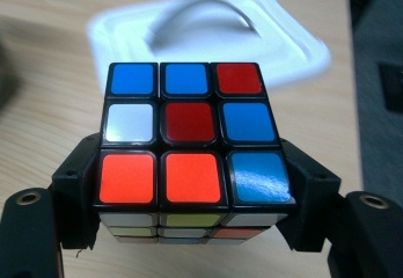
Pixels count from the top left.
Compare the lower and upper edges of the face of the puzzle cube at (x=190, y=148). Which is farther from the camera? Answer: upper
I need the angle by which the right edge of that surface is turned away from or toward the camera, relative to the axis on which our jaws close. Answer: 1 degree toward
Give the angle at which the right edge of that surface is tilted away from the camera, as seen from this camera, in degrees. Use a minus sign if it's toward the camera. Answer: 7
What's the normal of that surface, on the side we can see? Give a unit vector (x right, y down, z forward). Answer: (0.15, -0.50, -0.86)
